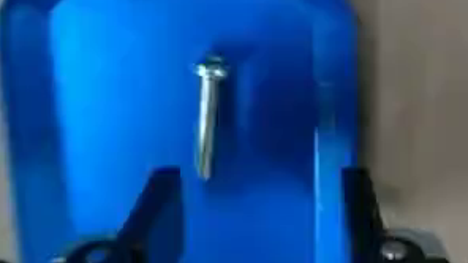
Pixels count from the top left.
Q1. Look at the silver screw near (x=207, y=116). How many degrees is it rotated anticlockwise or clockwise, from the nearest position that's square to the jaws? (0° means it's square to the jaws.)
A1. 7 deg clockwise

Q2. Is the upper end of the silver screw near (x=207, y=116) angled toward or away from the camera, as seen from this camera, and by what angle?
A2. 24 deg toward

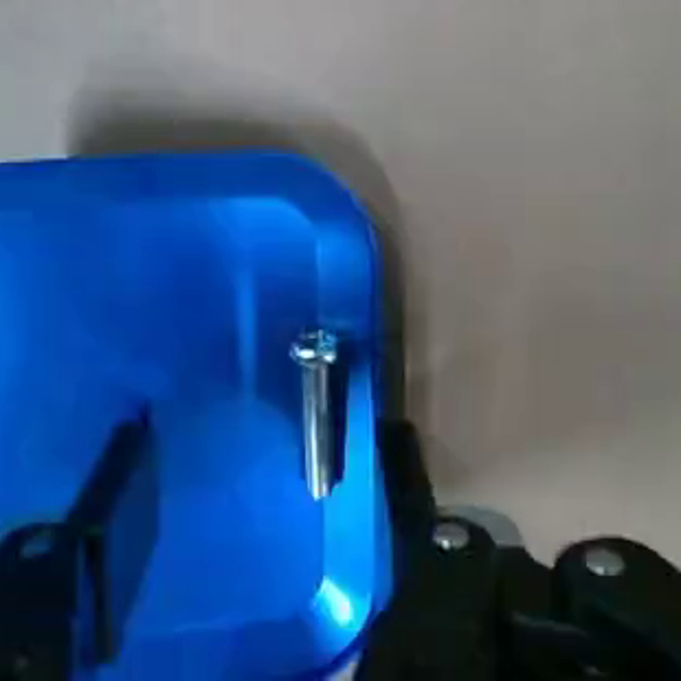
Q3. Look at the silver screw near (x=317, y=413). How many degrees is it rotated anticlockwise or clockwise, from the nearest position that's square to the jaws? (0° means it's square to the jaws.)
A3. 2 deg anticlockwise

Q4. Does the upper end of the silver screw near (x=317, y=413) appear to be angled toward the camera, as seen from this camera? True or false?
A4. true

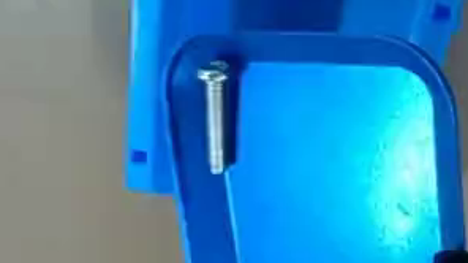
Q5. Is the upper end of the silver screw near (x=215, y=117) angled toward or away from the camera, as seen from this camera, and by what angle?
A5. 22 deg toward

